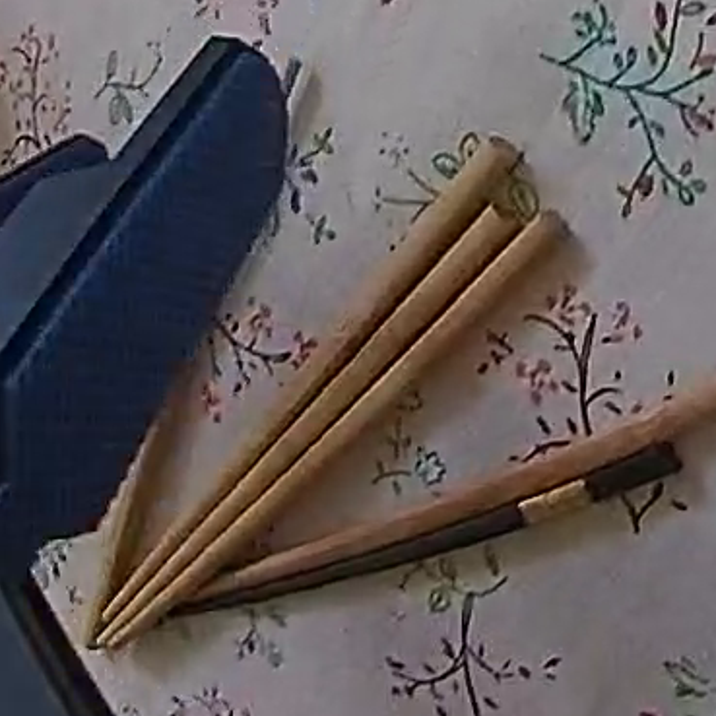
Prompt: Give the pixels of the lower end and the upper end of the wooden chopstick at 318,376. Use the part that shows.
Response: 133,604 and 506,139

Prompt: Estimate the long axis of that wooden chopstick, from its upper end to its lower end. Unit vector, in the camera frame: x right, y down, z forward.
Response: x=-0.49, y=0.62, z=0.62

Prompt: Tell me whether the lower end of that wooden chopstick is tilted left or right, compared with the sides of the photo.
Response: Left.

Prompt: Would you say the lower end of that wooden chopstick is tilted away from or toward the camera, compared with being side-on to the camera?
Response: Away from the camera.

